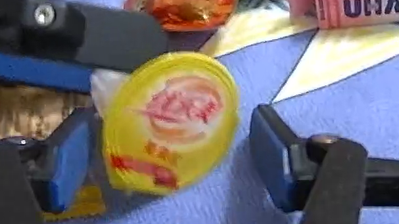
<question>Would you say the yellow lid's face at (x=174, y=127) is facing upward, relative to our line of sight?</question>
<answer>no</answer>
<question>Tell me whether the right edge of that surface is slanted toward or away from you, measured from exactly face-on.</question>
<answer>away</answer>
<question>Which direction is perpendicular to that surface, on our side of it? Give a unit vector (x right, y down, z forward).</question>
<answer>[0.49, 0.49, -0.72]</answer>
